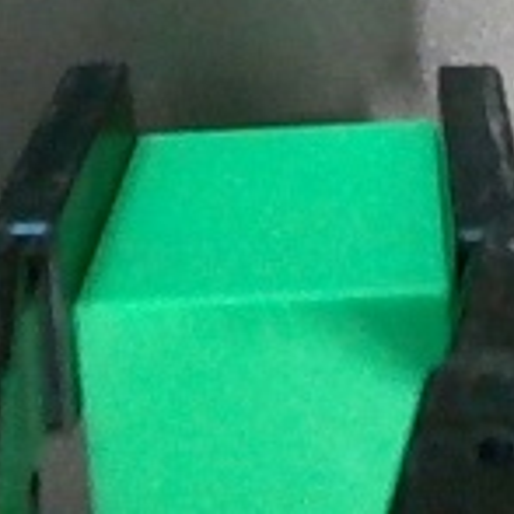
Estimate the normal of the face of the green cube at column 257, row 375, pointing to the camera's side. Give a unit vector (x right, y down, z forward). (-0.07, 0.52, -0.85)
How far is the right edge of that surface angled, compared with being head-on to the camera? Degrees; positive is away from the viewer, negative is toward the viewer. -5
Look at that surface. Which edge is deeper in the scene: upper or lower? The lower edge
